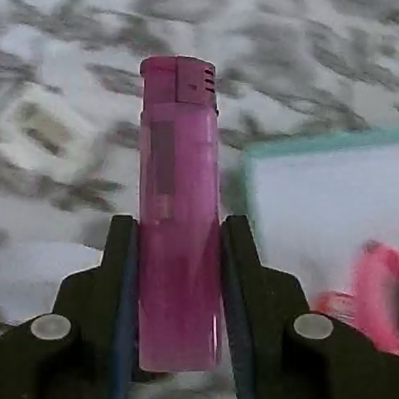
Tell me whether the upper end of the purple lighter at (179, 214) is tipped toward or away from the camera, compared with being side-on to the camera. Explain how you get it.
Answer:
Ends: upper (176, 56); lower (181, 371)
Axis, lower to upper (right, down, forward): (-0.03, -0.99, 0.17)
Result: Away
